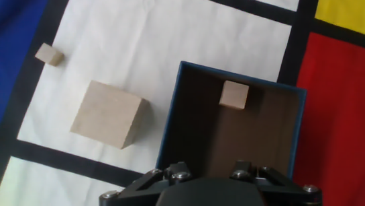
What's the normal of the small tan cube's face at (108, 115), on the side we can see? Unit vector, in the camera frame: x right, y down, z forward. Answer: [-0.03, -0.05, -1.00]
